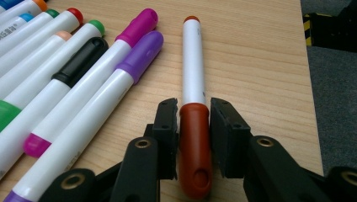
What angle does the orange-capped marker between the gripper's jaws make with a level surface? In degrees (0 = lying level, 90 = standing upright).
0 degrees
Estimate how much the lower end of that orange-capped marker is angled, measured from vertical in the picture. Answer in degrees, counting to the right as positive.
1
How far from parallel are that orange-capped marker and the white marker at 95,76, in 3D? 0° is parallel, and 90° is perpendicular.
23 degrees
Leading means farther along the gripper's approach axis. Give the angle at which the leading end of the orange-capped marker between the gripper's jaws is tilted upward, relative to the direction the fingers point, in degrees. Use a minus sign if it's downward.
40
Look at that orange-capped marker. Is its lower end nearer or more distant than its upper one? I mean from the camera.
nearer
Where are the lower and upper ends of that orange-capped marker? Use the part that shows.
195,199 and 191,16
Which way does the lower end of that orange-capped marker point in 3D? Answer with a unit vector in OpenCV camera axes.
(-0.03, 0.85, -0.53)
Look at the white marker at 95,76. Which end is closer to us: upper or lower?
lower
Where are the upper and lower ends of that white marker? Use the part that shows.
153,9 and 28,154
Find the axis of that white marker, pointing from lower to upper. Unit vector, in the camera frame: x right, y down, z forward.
(0.41, -0.78, 0.46)
